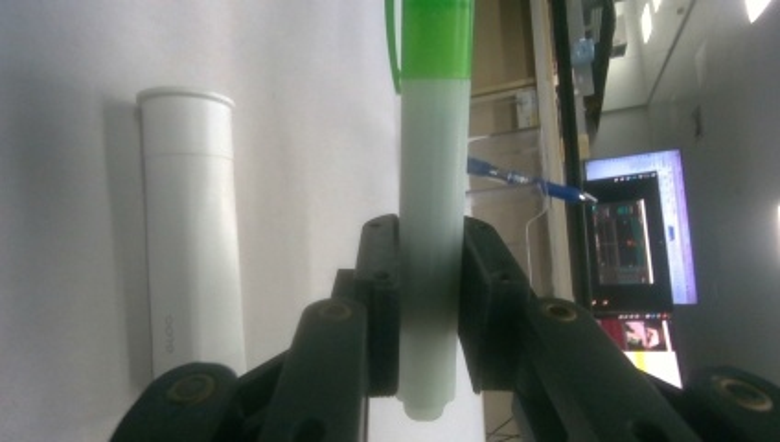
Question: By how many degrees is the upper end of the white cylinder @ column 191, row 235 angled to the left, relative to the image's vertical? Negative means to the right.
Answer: 4

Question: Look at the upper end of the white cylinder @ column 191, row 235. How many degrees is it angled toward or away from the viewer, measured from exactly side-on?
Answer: 3 degrees toward

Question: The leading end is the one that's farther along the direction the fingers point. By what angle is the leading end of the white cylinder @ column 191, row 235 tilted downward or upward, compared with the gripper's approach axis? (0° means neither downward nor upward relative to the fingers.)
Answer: 75 degrees up

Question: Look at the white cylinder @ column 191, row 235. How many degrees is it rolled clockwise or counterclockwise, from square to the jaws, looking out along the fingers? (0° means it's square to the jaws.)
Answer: 4 degrees CCW

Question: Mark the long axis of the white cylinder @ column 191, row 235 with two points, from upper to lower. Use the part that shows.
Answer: column 181, row 88 and column 203, row 381

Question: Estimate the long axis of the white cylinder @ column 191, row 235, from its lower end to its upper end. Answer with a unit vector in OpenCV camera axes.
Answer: x=-0.05, y=-1.00, z=-0.04

